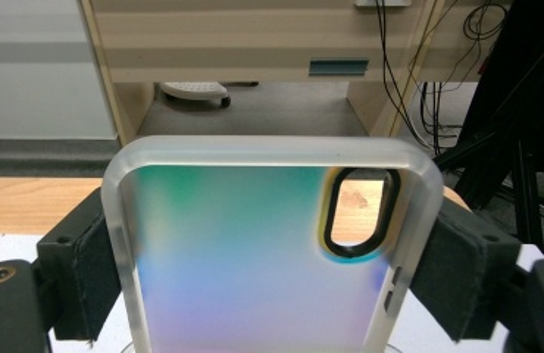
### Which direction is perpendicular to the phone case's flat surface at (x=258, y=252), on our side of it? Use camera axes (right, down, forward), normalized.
(0.16, 0.44, -0.88)

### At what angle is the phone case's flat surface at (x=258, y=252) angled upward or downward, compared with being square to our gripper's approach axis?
Down by 8°.

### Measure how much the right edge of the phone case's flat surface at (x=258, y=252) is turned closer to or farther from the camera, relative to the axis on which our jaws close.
Farther by 2°.

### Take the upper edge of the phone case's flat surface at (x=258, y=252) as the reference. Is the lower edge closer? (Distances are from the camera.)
Nope.

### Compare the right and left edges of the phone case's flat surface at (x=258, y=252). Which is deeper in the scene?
Right.

